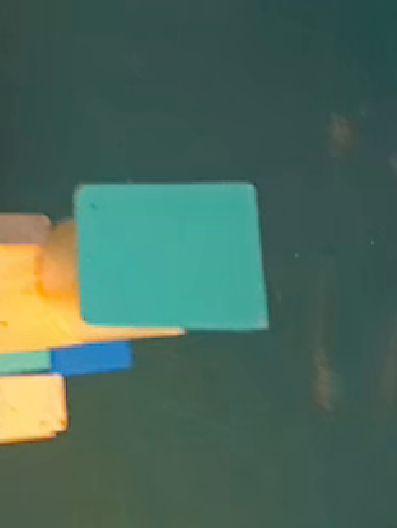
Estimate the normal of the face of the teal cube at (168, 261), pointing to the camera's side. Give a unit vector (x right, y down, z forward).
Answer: [0.39, -0.14, -0.91]
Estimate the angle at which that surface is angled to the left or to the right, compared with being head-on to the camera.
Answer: Right by 22 degrees
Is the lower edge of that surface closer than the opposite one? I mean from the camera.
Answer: Yes
